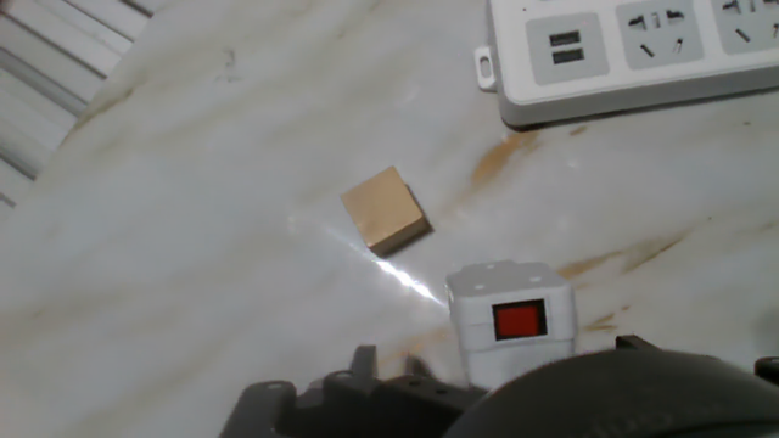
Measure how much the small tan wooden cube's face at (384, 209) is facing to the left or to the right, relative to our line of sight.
Left by 8°.
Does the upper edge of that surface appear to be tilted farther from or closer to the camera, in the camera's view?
Farther.
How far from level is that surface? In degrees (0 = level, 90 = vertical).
2°.
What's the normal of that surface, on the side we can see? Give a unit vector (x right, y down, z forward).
(-0.13, -0.21, -0.97)
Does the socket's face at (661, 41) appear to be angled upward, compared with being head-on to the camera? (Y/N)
Y
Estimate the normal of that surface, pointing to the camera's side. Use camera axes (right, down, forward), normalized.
(-0.14, -0.16, -0.98)
